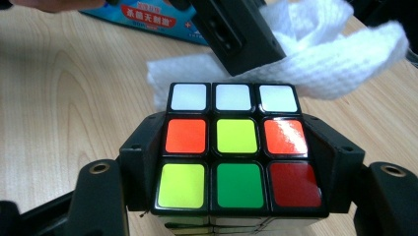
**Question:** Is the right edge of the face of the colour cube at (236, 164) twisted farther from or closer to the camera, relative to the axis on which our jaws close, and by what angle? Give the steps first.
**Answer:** Normal (right, down, forward): [-0.01, -0.58, -0.82]
Line between the fingertips: [1.00, 0.01, 0.01]
Result: 1° closer.

